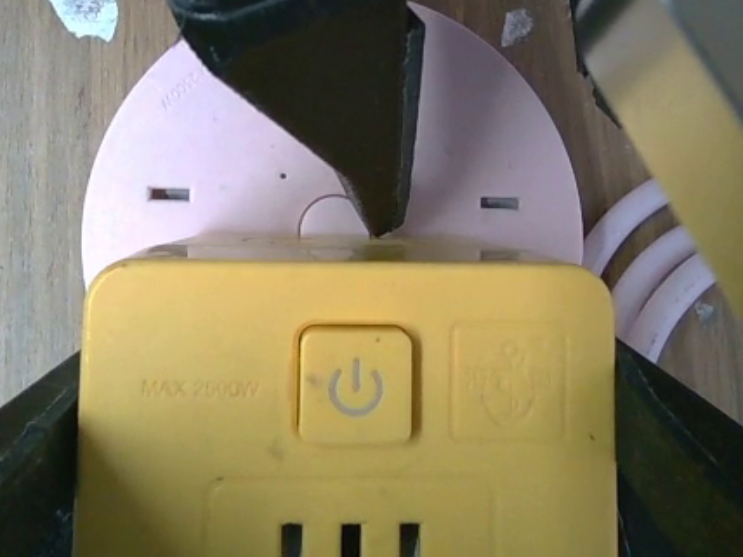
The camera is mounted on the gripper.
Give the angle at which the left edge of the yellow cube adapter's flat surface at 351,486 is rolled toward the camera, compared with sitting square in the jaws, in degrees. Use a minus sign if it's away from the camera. 3
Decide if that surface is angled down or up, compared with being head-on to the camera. down
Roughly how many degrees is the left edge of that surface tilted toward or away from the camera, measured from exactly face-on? toward by 3°
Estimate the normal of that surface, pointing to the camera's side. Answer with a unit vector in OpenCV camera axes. x=0.08, y=0.07, z=-0.99
